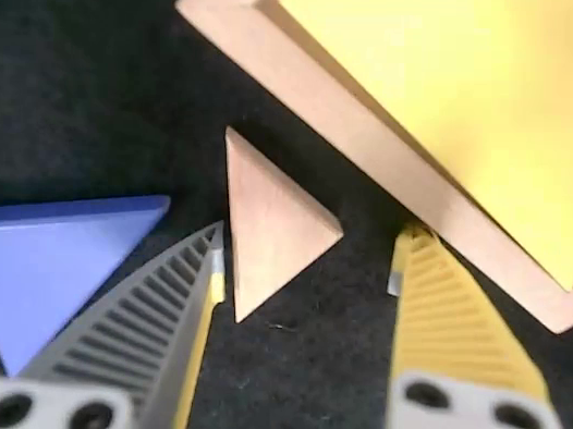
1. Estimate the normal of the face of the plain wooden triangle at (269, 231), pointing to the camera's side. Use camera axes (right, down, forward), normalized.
[0.05, 0.52, -0.85]
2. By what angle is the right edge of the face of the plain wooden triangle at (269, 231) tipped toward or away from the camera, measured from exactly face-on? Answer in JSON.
{"direction": "away", "degrees": 1}
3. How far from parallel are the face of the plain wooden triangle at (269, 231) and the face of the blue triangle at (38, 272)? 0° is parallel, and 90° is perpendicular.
2°
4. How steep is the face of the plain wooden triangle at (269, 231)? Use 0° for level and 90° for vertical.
2°
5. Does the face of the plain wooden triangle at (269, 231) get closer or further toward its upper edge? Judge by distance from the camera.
closer
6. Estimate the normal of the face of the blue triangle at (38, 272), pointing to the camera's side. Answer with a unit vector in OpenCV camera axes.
[0.09, 0.53, -0.84]
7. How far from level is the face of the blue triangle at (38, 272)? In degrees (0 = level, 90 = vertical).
0°
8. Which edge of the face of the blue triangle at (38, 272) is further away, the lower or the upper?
lower
